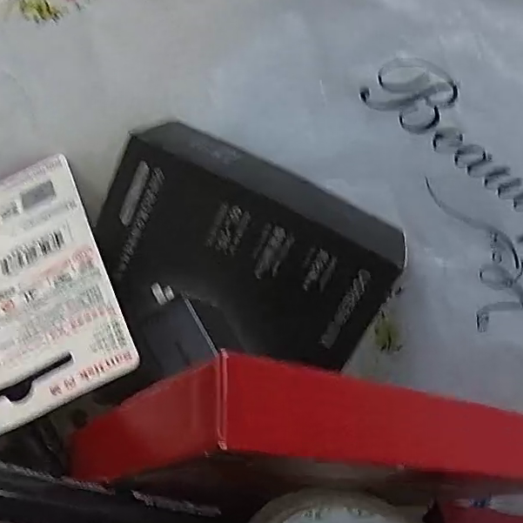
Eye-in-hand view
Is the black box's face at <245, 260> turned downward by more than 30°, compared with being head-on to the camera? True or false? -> false
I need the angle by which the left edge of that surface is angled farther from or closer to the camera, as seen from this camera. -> farther from the camera by 10°
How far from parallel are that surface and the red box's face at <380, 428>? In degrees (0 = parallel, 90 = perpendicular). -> 55°
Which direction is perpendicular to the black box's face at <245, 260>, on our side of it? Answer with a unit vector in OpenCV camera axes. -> (-0.15, 0.29, -0.94)
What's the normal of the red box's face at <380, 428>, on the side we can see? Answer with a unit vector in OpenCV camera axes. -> (0.50, -0.34, -0.80)
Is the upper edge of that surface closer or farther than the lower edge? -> farther
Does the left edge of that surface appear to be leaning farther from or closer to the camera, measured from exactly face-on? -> closer to the camera
